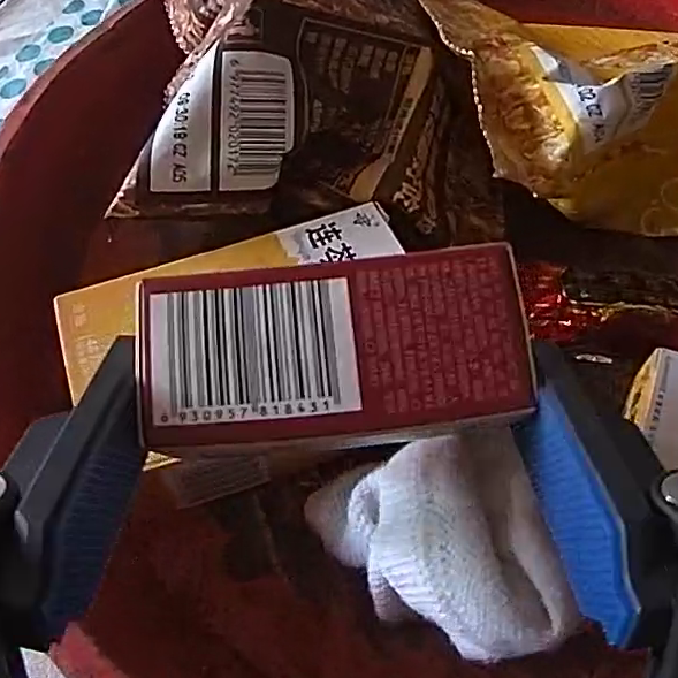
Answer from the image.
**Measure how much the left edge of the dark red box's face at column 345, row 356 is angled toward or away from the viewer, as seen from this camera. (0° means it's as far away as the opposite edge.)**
Toward by 1°

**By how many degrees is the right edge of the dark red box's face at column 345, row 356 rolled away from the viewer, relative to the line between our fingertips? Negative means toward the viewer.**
-1

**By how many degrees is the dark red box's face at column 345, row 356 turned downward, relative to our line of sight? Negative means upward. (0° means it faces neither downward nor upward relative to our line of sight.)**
-20

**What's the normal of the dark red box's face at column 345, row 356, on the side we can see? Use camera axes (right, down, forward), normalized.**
x=0.01, y=-0.37, z=-0.93

